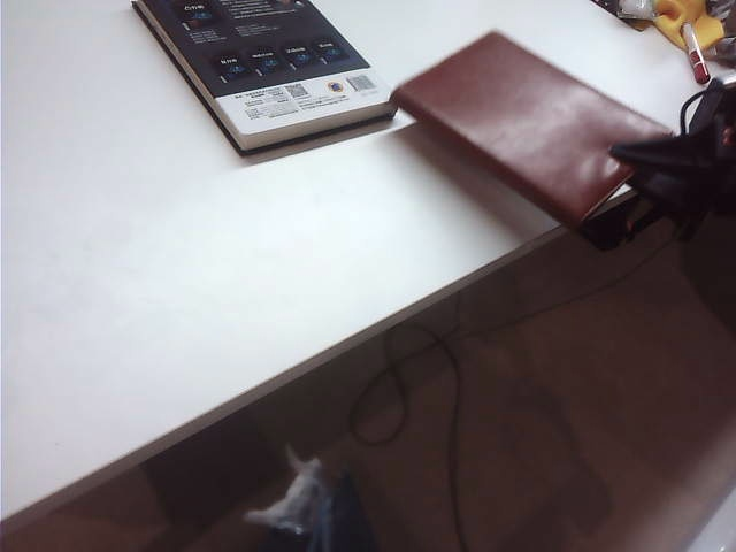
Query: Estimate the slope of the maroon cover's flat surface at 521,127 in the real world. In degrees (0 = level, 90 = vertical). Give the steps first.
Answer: Normal (right, down, forward): (0.07, -0.53, -0.85)
Up: (0.22, -0.57, -0.79)
Result: 10°
